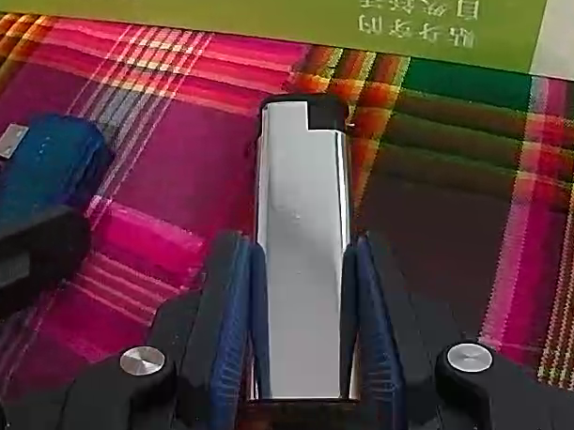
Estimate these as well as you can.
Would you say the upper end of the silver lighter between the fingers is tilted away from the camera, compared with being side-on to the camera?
Yes
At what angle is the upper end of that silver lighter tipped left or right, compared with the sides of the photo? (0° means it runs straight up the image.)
0 degrees
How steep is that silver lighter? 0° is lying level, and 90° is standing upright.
1 degree
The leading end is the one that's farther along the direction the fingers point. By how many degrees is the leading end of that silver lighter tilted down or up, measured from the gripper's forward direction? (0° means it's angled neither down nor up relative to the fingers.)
37 degrees up
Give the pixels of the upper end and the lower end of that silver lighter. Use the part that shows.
x=301, y=94 and x=300, y=400
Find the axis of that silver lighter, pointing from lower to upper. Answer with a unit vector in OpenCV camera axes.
(0.01, -0.89, 0.45)
